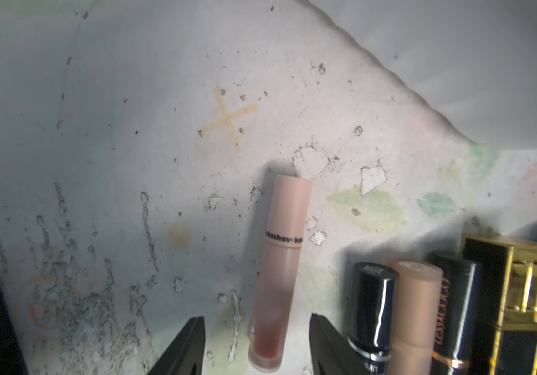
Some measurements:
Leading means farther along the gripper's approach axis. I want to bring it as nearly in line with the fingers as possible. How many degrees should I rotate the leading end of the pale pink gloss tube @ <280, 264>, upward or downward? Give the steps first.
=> Ends: upper <294, 177>; lower <262, 371>
Axis, lower to upper (right, down, forward): x=0.15, y=-0.99, z=-0.07
Fingers: x=-0.05, y=-0.40, z=0.92
Result: Turn it downward by 71°
